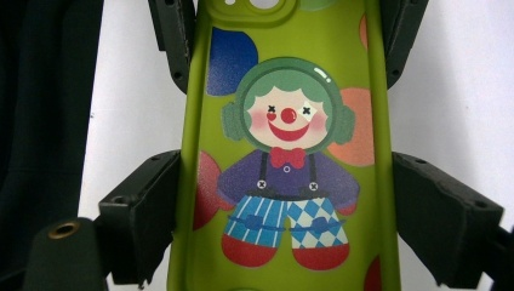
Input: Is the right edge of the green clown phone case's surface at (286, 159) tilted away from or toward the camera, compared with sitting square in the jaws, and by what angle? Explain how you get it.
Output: Normal (right, down, forward): (-0.03, -0.20, -0.98)
Line between the fingertips: (1.00, 0.01, 0.01)
Result: 2° toward
